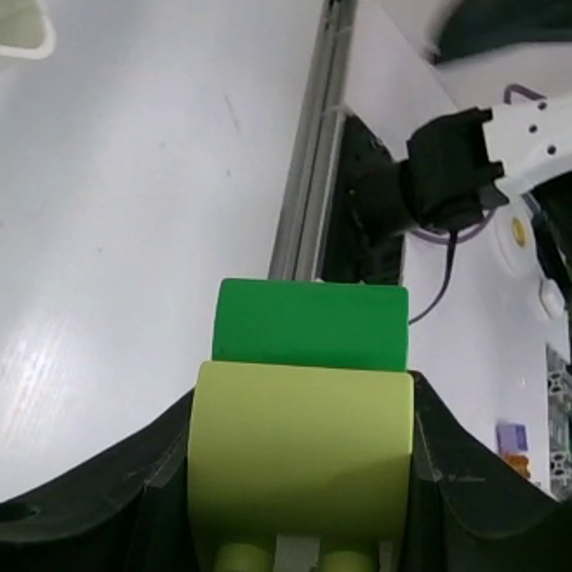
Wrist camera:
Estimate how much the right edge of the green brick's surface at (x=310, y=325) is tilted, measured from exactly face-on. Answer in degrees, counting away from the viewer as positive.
-2
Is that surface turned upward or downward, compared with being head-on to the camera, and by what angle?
up by 20°
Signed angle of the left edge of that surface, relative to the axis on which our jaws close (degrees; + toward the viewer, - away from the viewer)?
-1
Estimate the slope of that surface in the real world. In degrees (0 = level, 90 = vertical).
52°
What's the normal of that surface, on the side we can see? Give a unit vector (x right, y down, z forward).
(-0.07, -0.40, -0.91)
